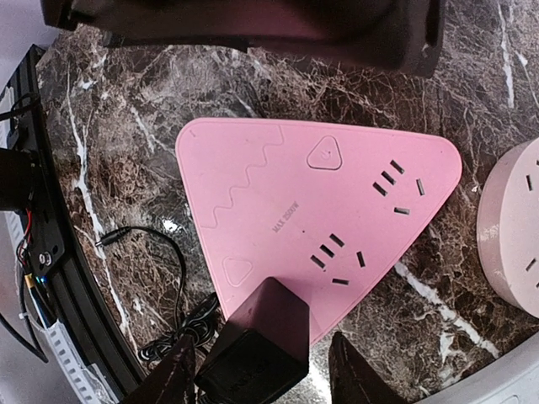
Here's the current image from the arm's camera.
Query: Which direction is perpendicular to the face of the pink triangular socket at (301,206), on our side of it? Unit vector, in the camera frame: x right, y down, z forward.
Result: x=-0.14, y=0.03, z=-0.99
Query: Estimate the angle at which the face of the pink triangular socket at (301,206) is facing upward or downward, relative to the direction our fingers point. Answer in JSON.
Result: {"direction": "up", "degrees": 24}
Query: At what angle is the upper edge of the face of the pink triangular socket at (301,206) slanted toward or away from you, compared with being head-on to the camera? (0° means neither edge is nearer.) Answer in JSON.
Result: {"direction": "toward", "degrees": 3}
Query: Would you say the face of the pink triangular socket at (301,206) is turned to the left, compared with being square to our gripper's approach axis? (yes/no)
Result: Yes.
